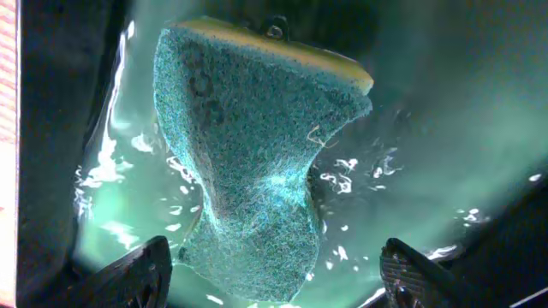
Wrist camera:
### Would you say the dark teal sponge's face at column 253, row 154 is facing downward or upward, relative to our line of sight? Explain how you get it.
Normal (right, down, forward): [-0.06, 0.53, -0.84]
Result: downward

